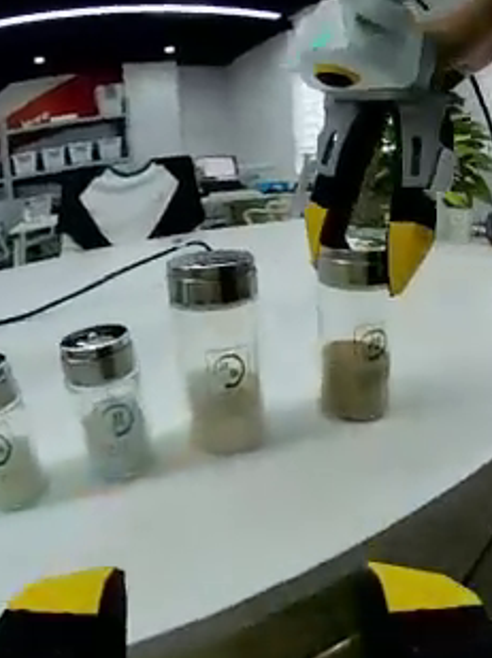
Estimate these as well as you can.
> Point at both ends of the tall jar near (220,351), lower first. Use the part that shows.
(233,451) and (207,250)
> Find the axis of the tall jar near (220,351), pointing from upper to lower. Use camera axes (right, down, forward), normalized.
x=0.09, y=0.94, z=0.34
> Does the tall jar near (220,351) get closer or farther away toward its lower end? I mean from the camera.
Farther away.
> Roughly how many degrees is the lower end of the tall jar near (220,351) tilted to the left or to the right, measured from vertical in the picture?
To the right by 7°.
